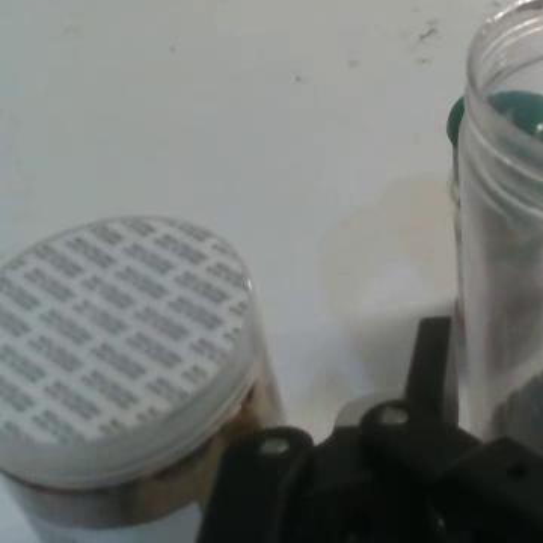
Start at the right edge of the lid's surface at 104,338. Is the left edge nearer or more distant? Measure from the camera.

more distant

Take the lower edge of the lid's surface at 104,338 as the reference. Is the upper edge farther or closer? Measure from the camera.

farther

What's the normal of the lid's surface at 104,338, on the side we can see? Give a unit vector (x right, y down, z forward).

[-0.16, -0.67, -0.72]

